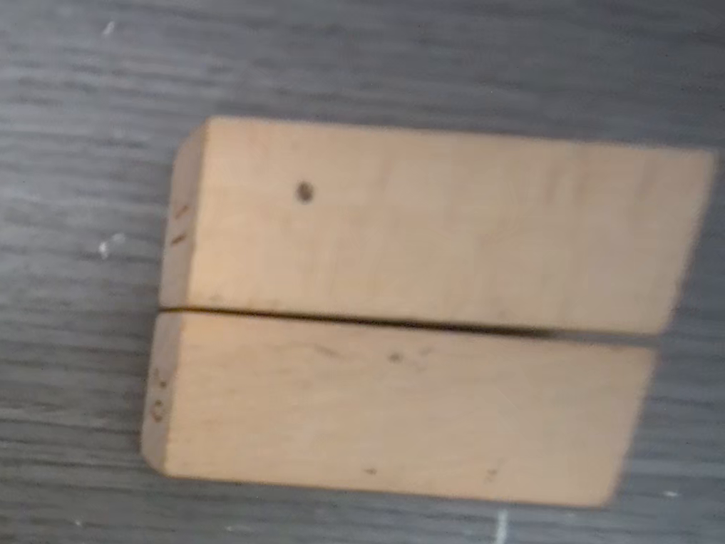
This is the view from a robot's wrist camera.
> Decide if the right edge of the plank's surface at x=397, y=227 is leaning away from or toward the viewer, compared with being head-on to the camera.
away from the viewer
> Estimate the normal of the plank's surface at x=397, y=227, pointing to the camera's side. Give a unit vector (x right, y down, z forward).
x=0.57, y=-0.07, z=-0.82
